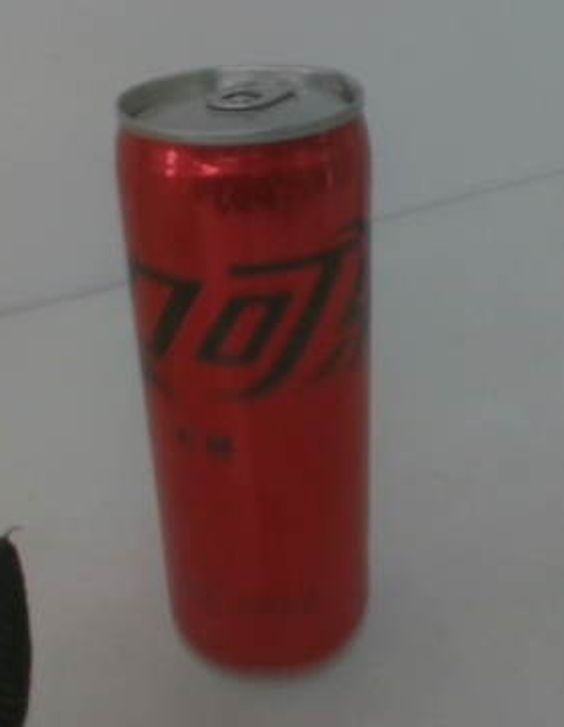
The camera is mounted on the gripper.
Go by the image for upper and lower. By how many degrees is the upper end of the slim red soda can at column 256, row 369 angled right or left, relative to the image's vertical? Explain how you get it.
Ends: upper column 241, row 67; lower column 271, row 671
Result: Left by 3°
